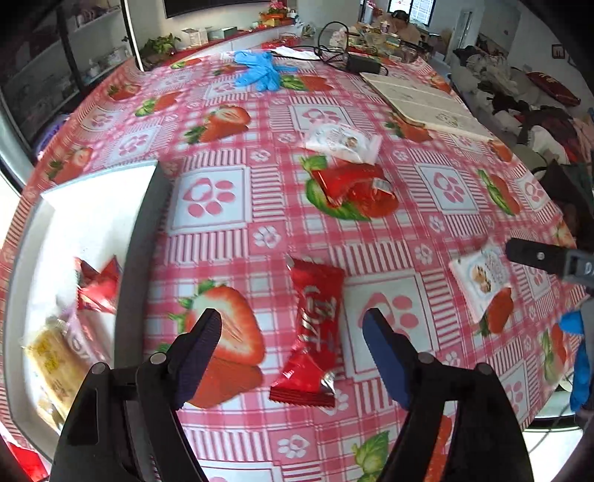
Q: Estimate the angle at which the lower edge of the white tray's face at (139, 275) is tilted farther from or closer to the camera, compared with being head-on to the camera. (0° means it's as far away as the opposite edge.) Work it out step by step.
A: Normal (right, down, forward): [0.99, -0.01, 0.11]
Result: 0 degrees
